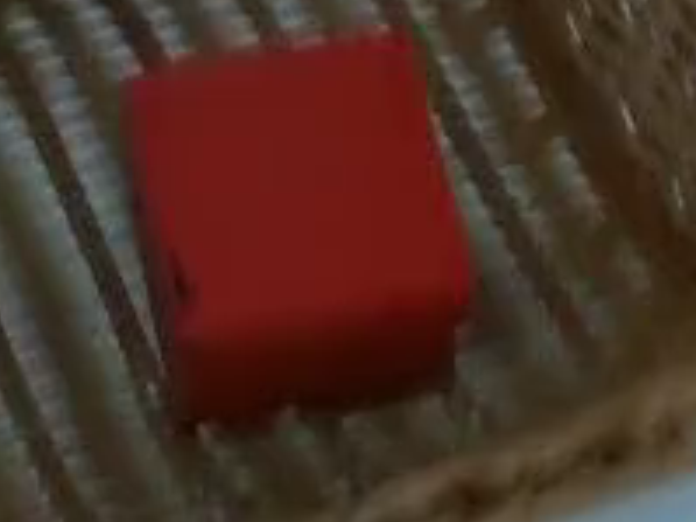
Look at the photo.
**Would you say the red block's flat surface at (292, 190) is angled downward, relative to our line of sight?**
No

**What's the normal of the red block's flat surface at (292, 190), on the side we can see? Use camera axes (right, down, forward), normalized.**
[0.09, -0.46, -0.89]

